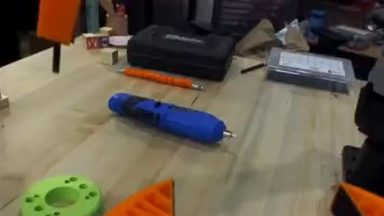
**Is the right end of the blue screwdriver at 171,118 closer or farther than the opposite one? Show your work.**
Ends: right 233,137; left 108,99
Axis, left to right (right, down, forward): (0.89, 0.25, -0.38)
Result: Closer

